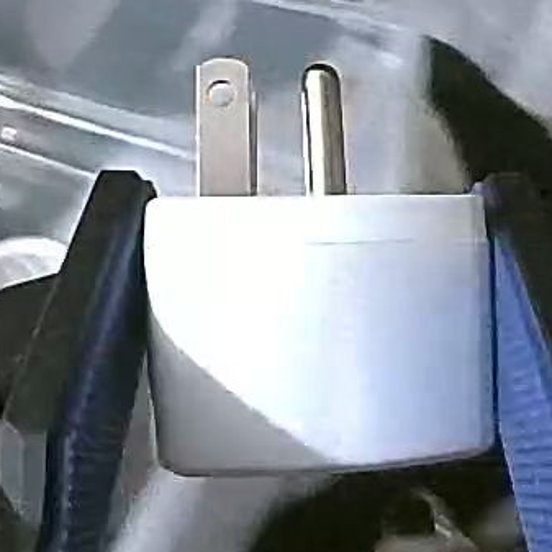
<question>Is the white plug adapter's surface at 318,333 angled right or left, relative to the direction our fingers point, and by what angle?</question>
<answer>Right by 1 deg</answer>
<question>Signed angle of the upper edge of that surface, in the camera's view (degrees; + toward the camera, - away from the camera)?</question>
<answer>8</answer>
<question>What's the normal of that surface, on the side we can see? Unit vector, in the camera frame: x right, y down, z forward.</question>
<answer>[-0.01, 0.08, -1.00]</answer>
